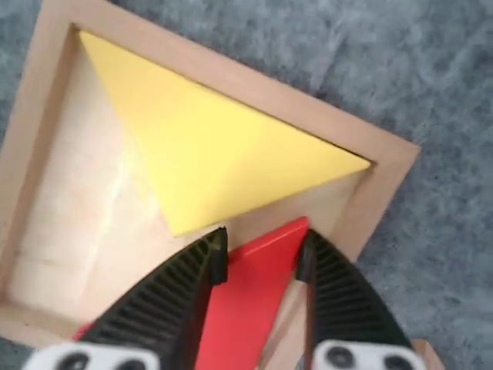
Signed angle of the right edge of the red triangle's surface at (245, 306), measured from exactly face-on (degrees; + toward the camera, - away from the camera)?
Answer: 2
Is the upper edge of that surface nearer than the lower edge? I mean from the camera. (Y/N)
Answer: Y
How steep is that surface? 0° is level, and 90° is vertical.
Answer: 4°.
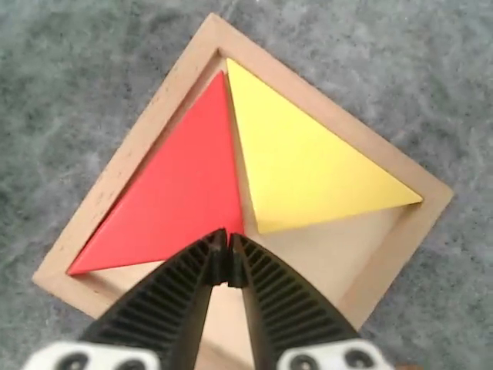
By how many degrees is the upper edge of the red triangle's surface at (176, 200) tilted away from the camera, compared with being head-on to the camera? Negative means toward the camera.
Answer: -5
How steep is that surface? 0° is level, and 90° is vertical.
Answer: 3°.
